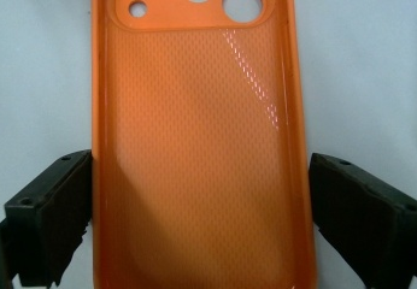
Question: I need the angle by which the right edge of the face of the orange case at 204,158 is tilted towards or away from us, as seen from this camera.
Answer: 5 degrees away from us.

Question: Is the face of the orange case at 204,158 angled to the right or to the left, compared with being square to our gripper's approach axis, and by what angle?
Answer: 2 degrees to the left.

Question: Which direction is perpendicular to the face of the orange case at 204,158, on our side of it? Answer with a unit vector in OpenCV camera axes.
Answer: x=0.10, y=-0.14, z=-0.99

